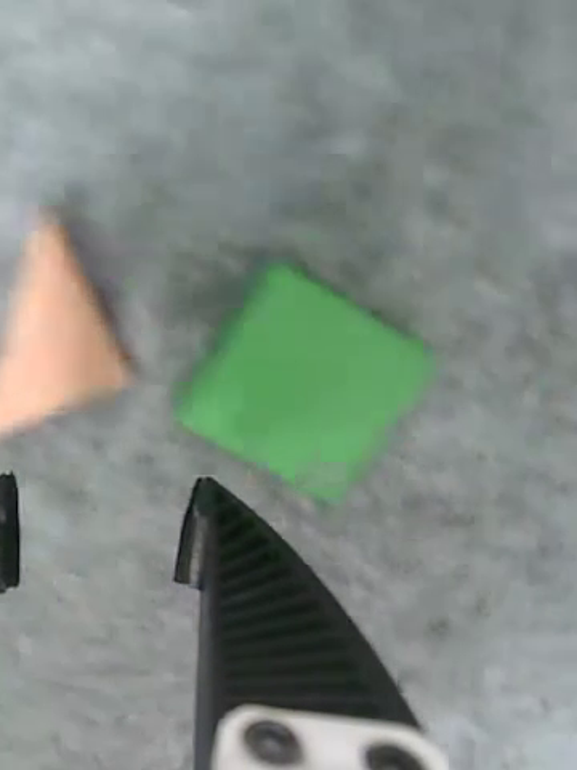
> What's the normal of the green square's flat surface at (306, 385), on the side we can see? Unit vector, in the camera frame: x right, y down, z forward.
x=0.24, y=0.41, z=-0.88
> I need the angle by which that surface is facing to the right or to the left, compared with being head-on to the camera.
17 degrees to the right
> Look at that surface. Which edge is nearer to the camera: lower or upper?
the upper edge
